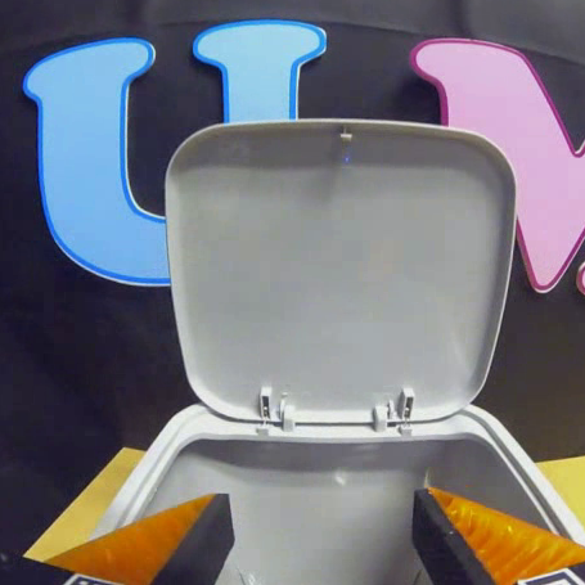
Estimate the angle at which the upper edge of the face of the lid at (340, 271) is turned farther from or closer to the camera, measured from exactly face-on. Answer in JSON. {"direction": "closer", "degrees": 12}
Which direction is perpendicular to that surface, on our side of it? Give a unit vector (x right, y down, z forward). [0.01, 0.26, -0.96]
